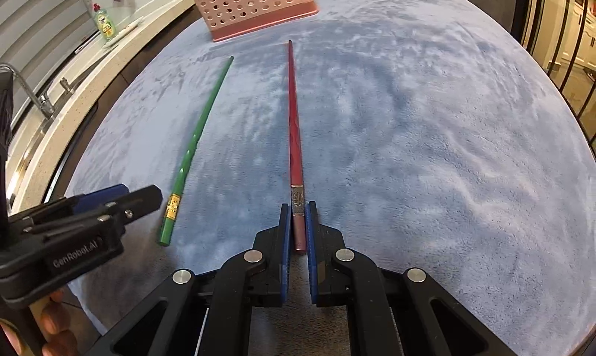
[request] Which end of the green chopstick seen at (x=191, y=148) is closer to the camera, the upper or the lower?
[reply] The lower end
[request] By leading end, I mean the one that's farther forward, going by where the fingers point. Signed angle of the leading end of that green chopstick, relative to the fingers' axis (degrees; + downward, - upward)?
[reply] -38
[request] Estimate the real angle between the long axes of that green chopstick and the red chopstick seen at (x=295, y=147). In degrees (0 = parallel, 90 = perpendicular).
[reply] 4°
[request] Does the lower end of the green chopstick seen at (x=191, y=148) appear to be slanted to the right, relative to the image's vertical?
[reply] Nope
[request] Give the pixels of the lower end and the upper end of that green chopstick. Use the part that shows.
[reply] (x=163, y=245) and (x=232, y=56)
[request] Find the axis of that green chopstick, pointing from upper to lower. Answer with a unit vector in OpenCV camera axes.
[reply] x=-0.02, y=0.85, z=-0.53
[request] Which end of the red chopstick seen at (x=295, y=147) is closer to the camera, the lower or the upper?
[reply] The lower end
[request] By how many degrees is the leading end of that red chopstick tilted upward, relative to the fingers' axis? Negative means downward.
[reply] 36
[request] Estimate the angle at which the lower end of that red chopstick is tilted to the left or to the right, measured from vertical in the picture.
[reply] To the right by 3°
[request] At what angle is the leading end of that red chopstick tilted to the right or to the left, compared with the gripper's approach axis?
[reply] To the left by 4°
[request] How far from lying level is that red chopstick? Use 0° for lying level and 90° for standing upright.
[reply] 2°
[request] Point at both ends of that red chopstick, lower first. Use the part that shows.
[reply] (x=300, y=254) and (x=290, y=40)
